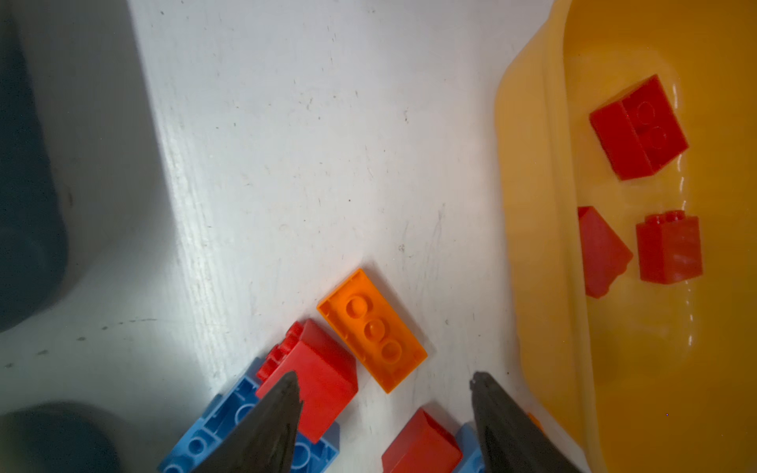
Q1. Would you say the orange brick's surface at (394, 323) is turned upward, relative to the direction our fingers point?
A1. Yes

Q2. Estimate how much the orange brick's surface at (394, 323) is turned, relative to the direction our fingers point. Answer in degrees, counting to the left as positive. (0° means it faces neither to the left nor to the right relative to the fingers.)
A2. -4

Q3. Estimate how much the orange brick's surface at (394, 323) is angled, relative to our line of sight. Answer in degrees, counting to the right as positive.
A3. 7

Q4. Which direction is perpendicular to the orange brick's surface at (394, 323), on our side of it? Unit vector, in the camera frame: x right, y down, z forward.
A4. [0.06, 0.05, -1.00]

